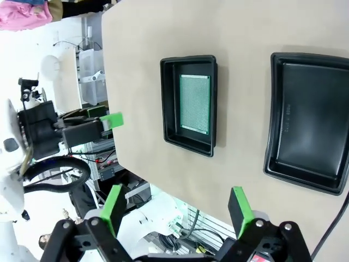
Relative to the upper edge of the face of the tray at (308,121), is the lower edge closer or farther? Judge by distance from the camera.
farther

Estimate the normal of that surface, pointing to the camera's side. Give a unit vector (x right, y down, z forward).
[-0.70, 0.24, -0.68]

